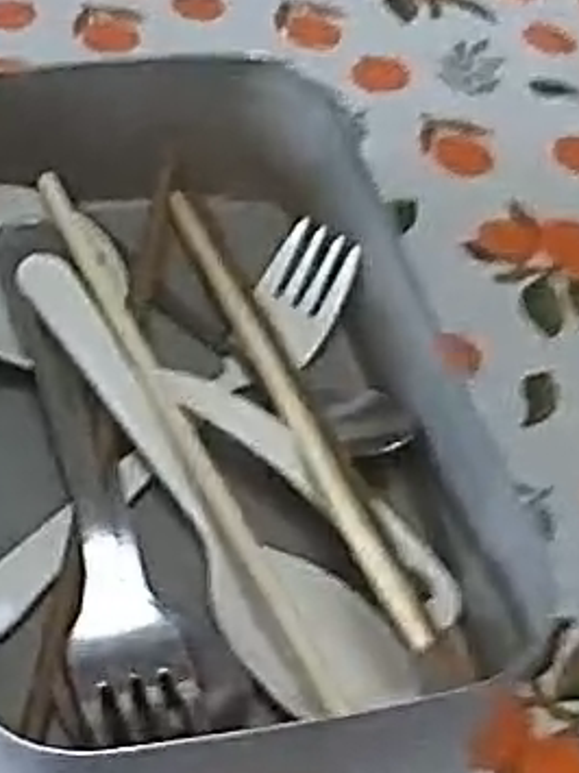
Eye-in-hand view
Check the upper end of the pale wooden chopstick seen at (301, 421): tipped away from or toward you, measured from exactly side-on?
away from me
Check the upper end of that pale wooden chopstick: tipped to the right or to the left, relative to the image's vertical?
to the left
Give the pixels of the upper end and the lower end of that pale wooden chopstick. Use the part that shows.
(175, 192) and (426, 650)
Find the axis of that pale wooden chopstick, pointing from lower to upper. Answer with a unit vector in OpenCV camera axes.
(-0.33, -0.58, 0.74)
